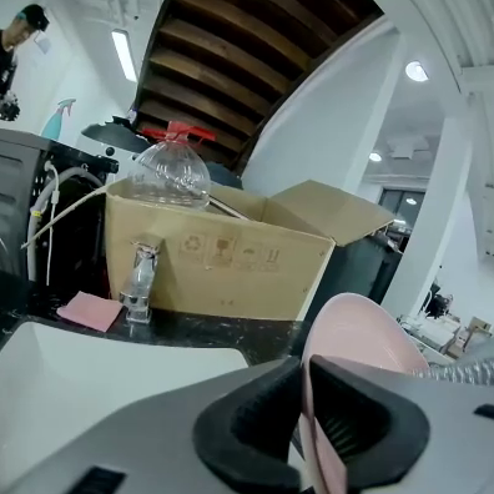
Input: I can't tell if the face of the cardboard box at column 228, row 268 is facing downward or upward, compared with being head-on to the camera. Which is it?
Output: Down
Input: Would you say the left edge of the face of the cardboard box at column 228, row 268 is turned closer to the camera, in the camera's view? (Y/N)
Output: Y
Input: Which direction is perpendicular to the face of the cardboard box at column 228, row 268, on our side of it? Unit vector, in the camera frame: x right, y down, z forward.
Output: [0.20, 0.38, -0.90]
